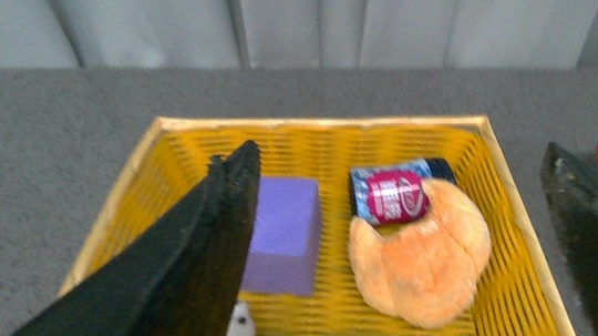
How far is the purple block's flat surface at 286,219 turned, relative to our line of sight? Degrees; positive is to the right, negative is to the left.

-6

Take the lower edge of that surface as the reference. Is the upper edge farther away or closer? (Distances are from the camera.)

farther away

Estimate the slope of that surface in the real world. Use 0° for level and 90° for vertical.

1 deg

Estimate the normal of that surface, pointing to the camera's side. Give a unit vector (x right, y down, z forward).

[-0.07, -0.61, -0.79]

